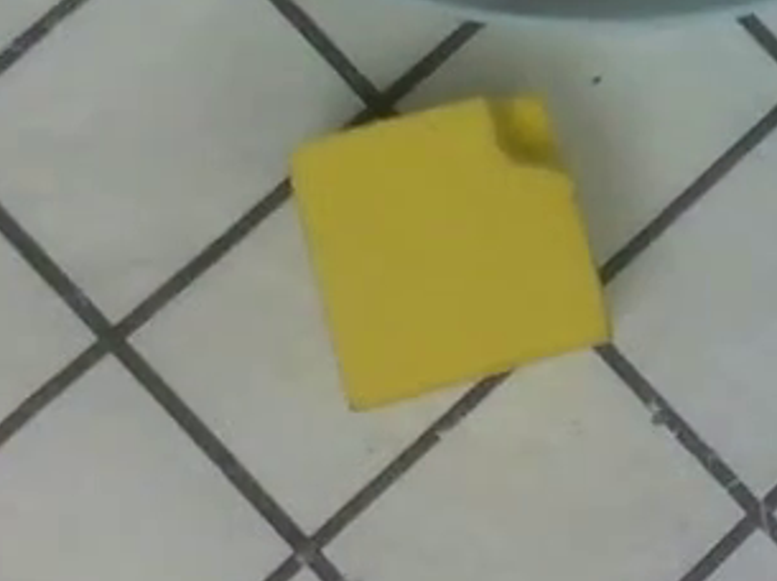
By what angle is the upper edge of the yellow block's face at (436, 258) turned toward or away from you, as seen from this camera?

5 degrees away from me

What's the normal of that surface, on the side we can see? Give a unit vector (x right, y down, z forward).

(-0.02, -0.08, -1.00)

